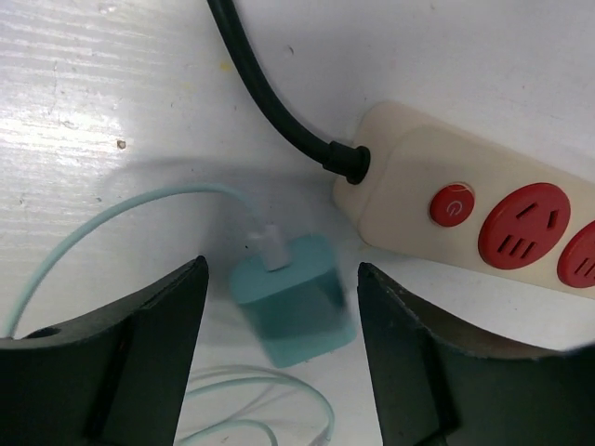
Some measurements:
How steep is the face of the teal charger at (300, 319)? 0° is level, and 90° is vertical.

5°.

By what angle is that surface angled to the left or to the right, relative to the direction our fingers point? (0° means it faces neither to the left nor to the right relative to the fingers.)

14° right.

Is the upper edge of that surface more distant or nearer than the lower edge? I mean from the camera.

Nearer.

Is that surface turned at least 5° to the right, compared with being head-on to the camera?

Yes.

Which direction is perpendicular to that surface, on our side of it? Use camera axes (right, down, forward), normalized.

x=0.20, y=0.40, z=-0.89

